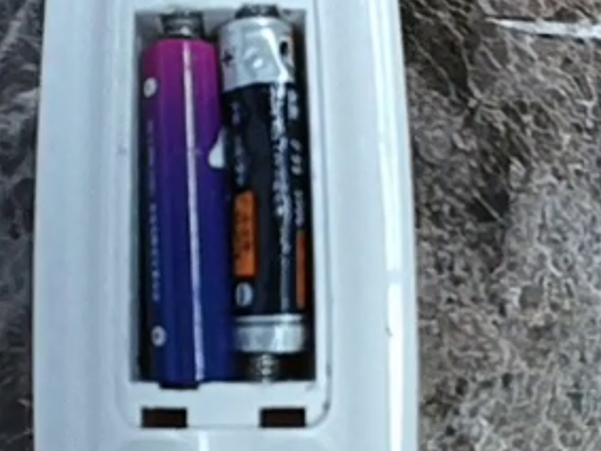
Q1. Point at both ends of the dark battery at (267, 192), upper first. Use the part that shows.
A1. (258, 6) and (274, 378)

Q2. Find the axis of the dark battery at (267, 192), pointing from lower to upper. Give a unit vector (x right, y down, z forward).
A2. (-0.04, -0.99, 0.10)

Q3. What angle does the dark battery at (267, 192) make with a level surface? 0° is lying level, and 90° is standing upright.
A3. 6°

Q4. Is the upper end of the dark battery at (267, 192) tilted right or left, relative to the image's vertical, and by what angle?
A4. left by 2°

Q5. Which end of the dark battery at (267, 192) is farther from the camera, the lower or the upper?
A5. upper

